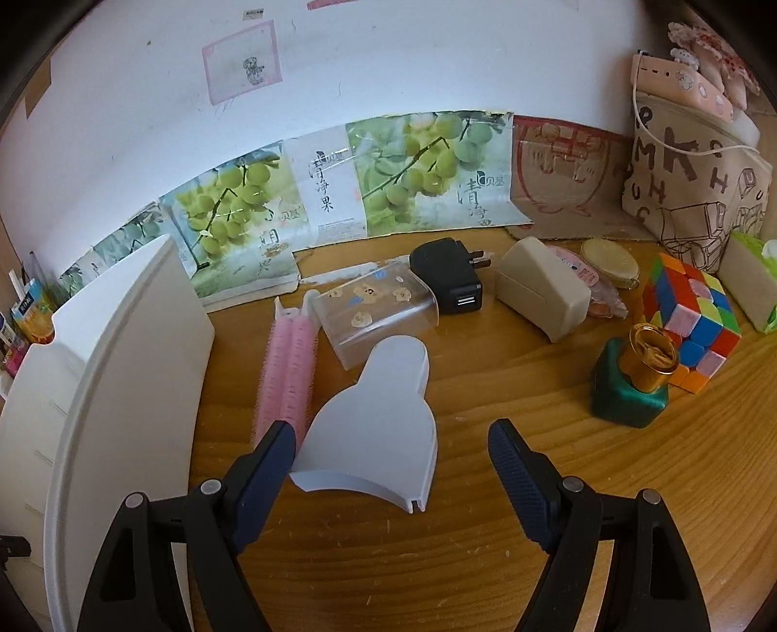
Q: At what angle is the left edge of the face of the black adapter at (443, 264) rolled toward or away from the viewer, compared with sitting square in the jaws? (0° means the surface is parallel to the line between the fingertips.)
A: Away from the viewer by 11 degrees
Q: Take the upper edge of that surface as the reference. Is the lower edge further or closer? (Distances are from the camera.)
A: Closer
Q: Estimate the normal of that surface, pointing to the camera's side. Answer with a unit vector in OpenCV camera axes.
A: x=-0.20, y=-0.67, z=-0.72
